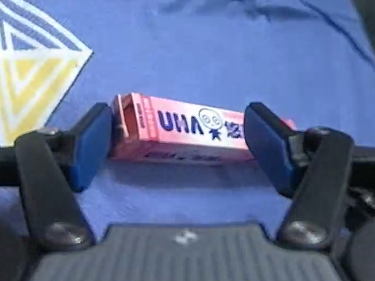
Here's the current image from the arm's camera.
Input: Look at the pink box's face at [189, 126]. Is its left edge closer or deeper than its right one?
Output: Closer.
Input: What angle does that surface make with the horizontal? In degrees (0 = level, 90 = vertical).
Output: 0 degrees.
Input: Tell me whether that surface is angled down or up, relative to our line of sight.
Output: Up.
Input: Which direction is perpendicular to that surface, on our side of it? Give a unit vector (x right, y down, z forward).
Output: [0.65, -0.34, -0.68]
